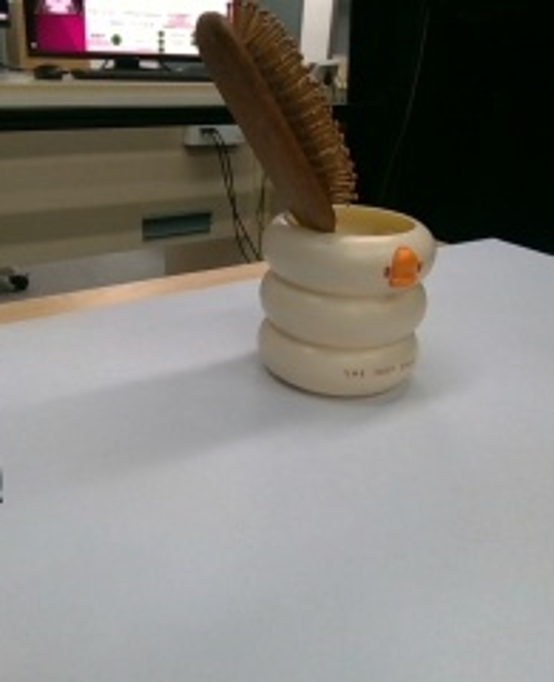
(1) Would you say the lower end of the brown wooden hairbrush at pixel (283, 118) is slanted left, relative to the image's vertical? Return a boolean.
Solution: false
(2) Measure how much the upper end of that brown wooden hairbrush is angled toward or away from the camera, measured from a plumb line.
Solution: 8 deg toward
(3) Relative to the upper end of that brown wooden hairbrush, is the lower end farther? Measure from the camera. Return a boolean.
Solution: true
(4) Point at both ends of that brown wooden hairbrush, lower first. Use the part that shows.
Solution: (341, 225) and (220, 3)
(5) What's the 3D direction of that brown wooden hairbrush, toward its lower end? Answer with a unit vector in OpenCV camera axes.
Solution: x=0.49, y=0.75, z=0.44
